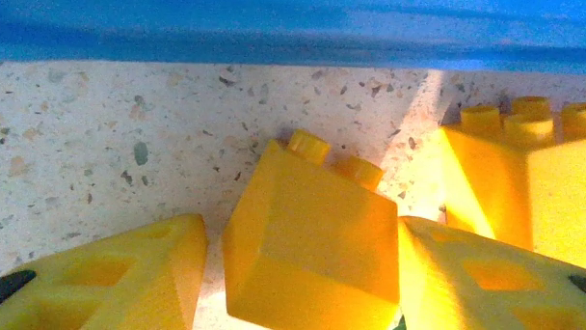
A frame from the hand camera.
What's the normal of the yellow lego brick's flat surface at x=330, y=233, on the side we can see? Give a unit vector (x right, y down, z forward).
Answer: [0.41, -0.34, -0.85]
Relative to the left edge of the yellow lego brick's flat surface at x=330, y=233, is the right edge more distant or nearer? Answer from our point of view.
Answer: more distant
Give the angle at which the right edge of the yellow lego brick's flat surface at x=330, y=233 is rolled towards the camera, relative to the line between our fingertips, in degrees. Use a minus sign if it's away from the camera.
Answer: -25
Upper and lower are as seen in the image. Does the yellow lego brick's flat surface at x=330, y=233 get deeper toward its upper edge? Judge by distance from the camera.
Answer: yes
